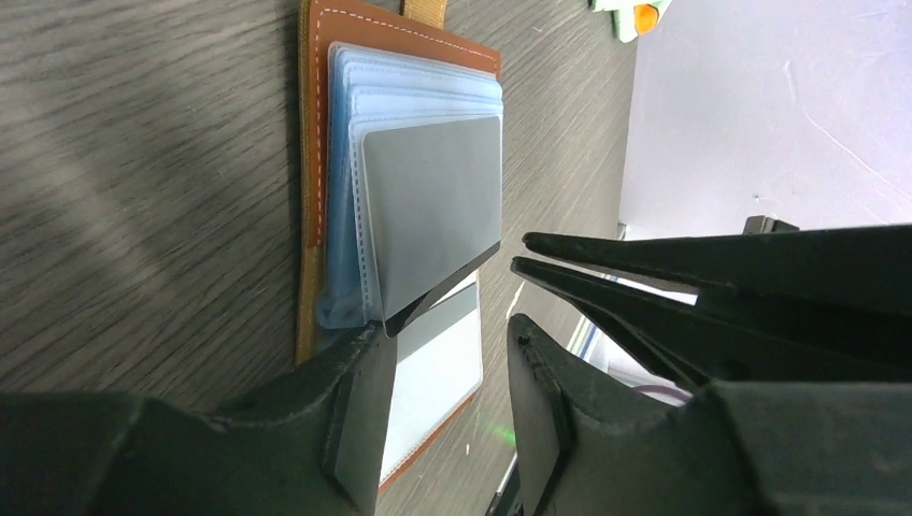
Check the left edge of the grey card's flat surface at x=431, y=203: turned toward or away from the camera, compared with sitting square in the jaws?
toward
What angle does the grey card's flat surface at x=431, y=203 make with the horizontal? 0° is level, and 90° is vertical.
4°
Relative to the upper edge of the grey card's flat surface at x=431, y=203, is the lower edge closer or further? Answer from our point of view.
further
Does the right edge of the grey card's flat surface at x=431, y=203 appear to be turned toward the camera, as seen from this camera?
nope
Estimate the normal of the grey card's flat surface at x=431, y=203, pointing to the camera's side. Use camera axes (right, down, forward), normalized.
(0.89, 0.15, -0.43)
